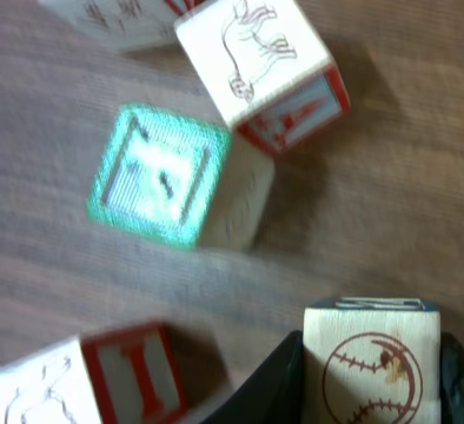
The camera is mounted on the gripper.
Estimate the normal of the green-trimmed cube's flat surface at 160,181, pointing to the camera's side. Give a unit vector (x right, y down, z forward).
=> x=-0.41, y=-0.12, z=-0.90
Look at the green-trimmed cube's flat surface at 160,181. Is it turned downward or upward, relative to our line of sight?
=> Upward.
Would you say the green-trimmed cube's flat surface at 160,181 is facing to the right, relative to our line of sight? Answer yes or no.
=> No.
